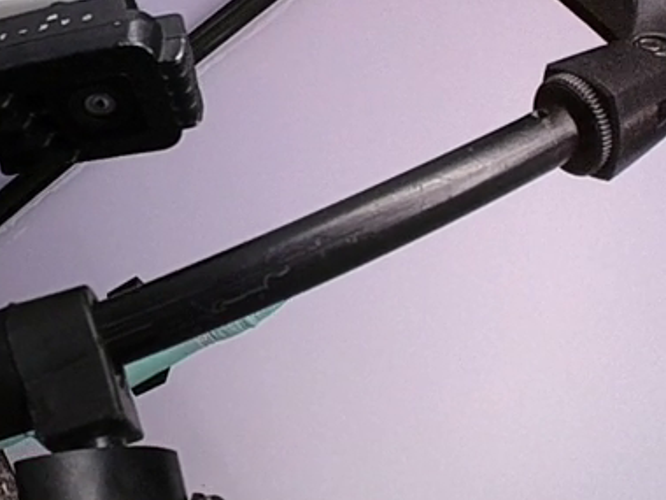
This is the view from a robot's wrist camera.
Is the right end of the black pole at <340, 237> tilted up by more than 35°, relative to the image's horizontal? nope
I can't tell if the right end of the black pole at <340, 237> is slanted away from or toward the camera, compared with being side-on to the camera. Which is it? away
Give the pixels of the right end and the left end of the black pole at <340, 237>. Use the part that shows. <572, 119> and <103, 340>
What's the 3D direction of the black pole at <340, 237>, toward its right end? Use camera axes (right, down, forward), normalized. x=0.87, y=-0.40, z=0.29
